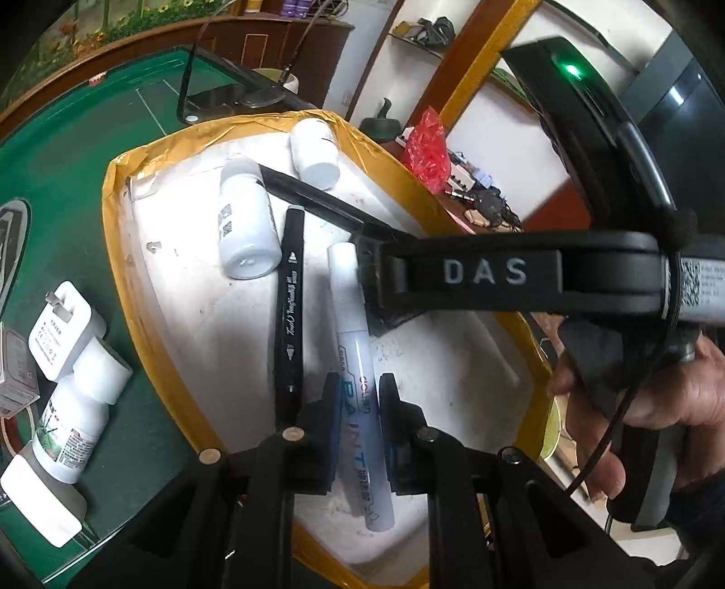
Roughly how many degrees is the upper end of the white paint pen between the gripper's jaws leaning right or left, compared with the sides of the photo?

8 deg left

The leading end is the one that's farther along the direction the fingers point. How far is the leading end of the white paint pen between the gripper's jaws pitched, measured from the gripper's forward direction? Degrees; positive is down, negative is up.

-57

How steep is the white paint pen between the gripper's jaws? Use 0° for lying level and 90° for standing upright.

3 deg

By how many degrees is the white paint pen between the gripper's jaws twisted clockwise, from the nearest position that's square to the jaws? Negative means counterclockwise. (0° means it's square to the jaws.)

-9

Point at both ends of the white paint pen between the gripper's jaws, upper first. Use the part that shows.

x=342, y=243 and x=380, y=531

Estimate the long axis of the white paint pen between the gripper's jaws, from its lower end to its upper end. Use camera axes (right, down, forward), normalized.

x=-0.13, y=-0.93, z=0.34

